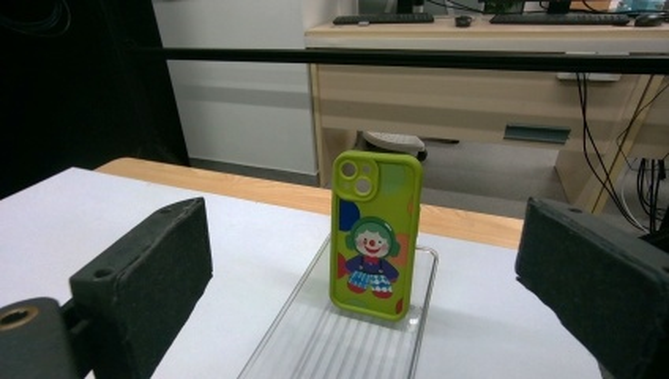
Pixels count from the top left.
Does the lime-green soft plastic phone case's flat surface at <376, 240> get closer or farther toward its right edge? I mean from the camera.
Closer.
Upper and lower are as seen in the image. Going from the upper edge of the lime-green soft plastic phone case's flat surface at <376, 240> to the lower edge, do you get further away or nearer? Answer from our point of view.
Further away.
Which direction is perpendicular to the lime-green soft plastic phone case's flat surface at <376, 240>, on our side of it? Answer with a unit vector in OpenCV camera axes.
[-0.33, 0.24, -0.91]
